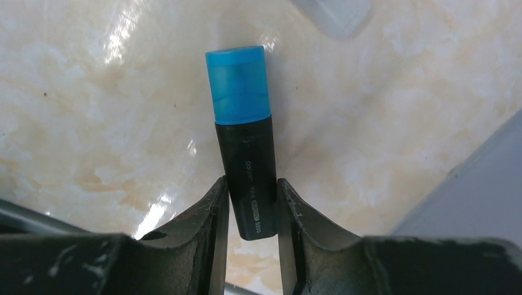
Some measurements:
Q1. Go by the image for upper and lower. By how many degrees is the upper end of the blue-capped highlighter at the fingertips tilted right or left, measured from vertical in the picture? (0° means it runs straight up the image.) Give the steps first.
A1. Ends: upper <235, 48>; lower <258, 239>
Result: 7° left.

